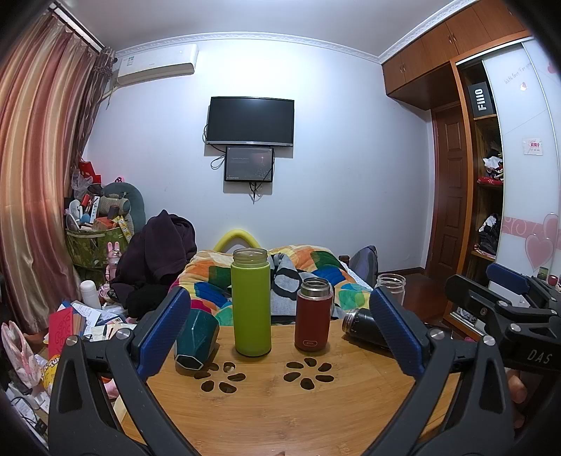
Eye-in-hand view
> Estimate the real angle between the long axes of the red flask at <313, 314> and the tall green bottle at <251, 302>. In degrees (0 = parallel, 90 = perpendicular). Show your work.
Ends: upper <315, 277>; lower <309, 351>
Axis, lower to upper (right, down, forward): [0.03, -1.00, -0.02]
Other ends: upper <251, 248>; lower <252, 356>
Other axis, lower to upper: [0.03, -1.00, -0.08]
Result: 3 degrees
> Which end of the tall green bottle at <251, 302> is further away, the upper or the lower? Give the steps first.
Ends: upper <251, 248>; lower <252, 356>
Axis, lower to upper (right, down, forward): [0.03, -1.00, -0.08]
Result: the lower end
